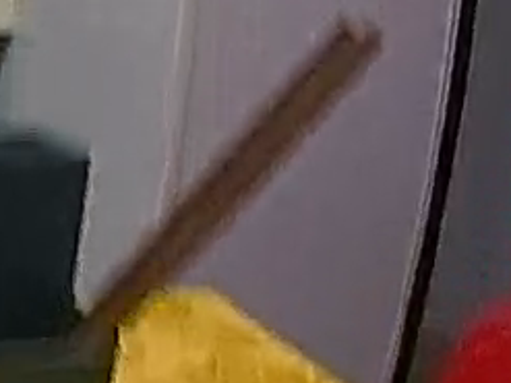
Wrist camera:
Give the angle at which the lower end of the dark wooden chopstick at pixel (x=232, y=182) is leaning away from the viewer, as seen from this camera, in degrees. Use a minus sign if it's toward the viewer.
0
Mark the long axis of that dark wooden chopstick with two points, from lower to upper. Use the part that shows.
(x=84, y=334) and (x=373, y=25)
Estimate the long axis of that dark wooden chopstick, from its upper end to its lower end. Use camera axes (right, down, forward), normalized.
x=-0.71, y=0.71, z=0.00
